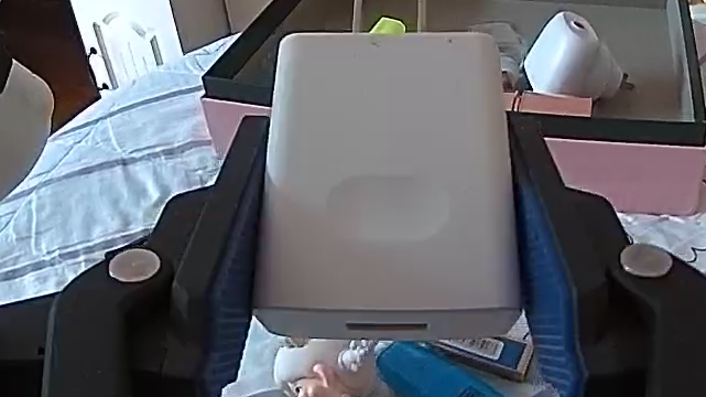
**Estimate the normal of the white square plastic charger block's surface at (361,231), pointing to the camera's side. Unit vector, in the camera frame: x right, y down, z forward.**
(-0.06, -0.36, -0.93)

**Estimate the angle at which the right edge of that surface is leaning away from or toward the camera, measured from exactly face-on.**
3 deg toward

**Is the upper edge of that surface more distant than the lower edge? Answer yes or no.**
Yes

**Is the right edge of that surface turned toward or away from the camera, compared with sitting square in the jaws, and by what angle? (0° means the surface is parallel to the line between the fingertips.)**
1 deg toward

